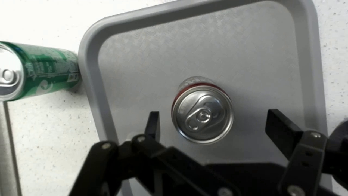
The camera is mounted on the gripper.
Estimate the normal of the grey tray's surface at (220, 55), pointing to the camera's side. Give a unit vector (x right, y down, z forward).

x=-0.05, y=0.18, z=-0.98

